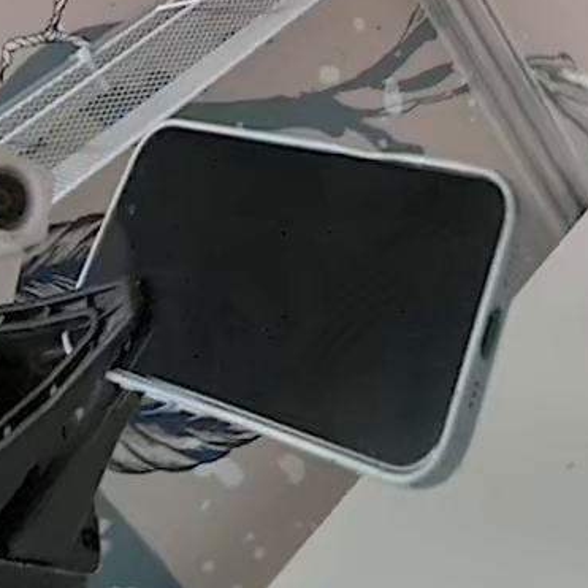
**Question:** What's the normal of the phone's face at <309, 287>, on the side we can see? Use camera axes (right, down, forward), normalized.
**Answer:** (-0.65, -0.28, -0.70)

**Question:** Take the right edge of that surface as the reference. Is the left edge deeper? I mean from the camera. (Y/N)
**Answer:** Y

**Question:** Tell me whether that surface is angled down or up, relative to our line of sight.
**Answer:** up

